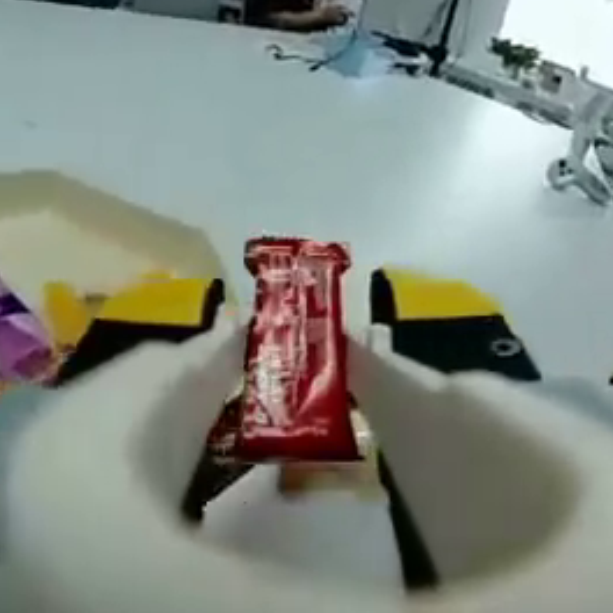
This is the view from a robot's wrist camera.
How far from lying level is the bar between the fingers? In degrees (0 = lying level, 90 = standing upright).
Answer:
19°
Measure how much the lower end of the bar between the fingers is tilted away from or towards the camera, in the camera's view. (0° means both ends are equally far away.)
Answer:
Towards by 29°
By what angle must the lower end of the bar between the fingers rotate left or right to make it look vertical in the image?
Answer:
Turn it right by 3°
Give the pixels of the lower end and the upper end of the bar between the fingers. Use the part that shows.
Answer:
<292, 463> and <303, 238>
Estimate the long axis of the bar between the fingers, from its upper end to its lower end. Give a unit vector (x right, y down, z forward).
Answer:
(-0.02, 0.84, -0.55)
